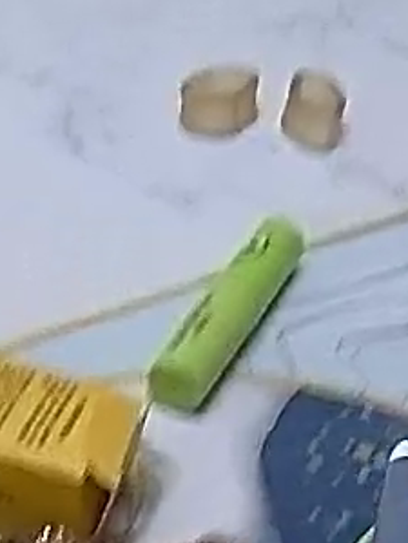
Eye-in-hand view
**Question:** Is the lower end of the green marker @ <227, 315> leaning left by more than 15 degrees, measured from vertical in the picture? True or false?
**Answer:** true

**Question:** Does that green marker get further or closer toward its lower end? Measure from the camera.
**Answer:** closer

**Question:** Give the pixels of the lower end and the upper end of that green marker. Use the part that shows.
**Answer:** <161, 405> and <293, 225>

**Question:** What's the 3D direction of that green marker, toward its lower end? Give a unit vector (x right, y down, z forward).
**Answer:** x=-0.42, y=0.53, z=-0.74

